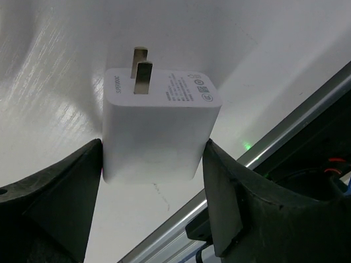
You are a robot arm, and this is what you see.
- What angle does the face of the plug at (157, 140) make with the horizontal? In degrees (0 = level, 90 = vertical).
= 3°
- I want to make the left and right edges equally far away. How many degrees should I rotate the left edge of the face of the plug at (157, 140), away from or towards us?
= turn it away from us by 11°
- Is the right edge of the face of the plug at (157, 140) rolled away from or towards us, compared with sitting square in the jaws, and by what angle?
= away by 10°
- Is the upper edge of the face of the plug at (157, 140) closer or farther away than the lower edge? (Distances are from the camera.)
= closer
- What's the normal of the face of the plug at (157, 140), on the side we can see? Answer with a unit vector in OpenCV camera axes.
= (0.20, 0.66, -0.73)
